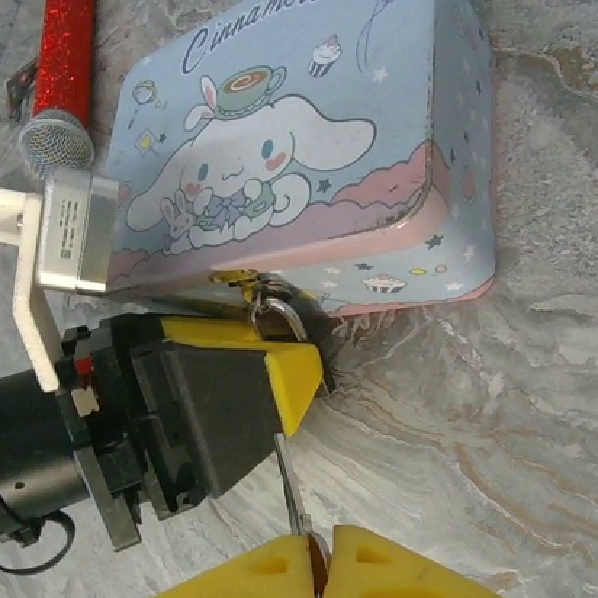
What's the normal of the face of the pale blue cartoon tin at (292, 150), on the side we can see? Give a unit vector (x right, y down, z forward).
(-0.58, -0.30, -0.76)

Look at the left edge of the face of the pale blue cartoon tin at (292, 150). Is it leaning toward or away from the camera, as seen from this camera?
away from the camera

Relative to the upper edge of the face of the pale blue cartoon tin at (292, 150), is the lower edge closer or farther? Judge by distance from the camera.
closer

